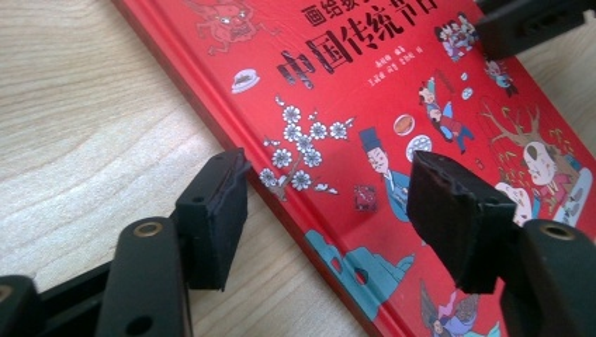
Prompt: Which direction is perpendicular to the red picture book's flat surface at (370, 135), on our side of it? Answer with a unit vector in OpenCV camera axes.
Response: (0.35, -0.27, -0.90)

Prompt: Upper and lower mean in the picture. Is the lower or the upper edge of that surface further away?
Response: Upper

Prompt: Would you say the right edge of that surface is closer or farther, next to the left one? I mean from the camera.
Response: Farther

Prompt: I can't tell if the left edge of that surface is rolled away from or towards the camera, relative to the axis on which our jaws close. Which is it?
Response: Towards

